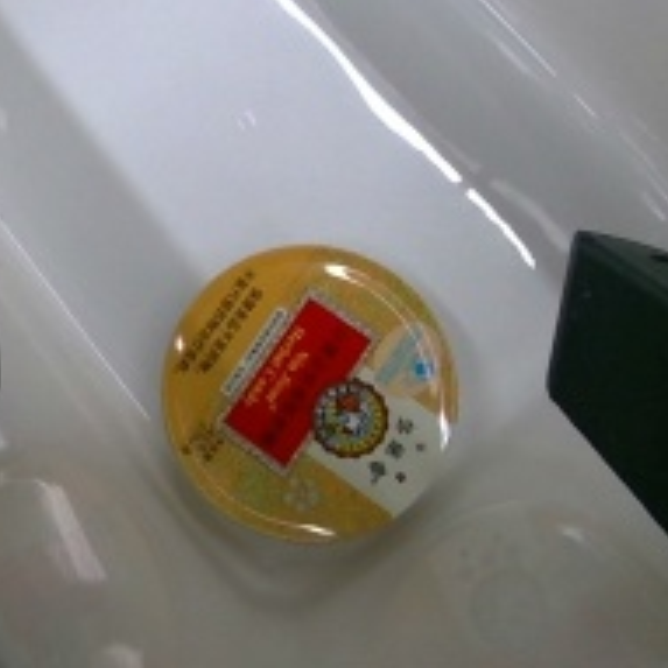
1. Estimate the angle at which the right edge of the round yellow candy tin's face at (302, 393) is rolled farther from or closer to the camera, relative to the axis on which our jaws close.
5 degrees closer
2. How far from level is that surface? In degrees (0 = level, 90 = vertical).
2 degrees
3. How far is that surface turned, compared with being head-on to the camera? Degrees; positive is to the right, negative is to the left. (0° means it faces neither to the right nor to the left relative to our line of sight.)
2
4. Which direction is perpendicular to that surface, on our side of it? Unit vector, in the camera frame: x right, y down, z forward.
[0.08, -0.04, -1.00]
